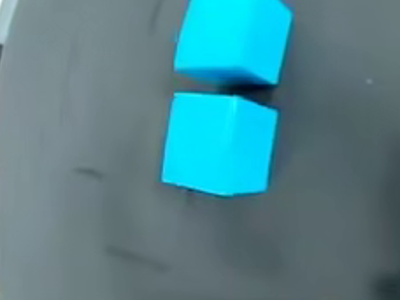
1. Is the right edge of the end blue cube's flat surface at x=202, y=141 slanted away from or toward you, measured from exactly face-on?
toward me
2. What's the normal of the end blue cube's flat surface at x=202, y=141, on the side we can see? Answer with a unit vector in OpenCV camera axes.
(-0.61, -0.07, -0.79)
